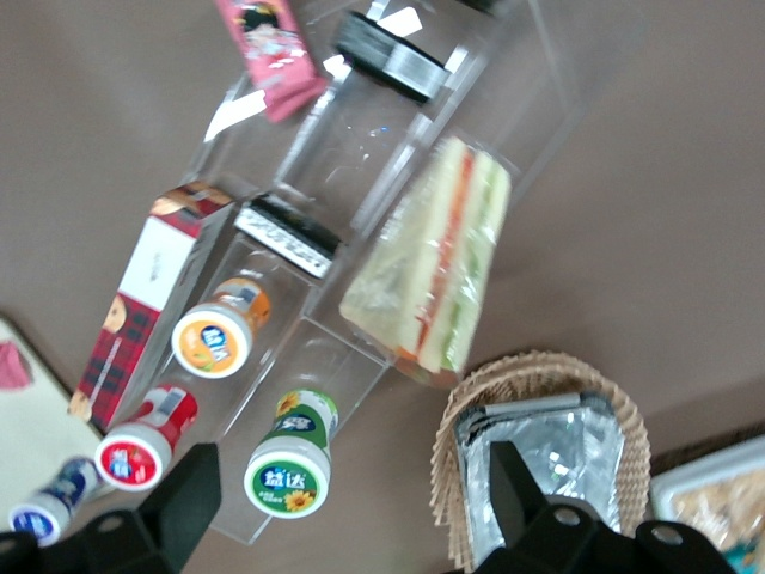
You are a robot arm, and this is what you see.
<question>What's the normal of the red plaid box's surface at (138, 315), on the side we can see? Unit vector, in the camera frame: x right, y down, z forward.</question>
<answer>(-0.02, 0.34, -0.94)</answer>
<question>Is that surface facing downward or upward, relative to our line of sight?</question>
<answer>Down.</answer>
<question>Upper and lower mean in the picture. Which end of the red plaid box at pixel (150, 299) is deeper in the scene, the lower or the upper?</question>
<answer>Lower.</answer>
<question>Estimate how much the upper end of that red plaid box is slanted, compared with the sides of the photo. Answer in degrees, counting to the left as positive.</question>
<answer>-24</answer>
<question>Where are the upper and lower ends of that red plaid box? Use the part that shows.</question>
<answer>(203, 182) and (93, 428)</answer>
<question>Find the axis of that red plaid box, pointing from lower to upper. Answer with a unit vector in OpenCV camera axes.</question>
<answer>(0.51, -0.81, -0.28)</answer>
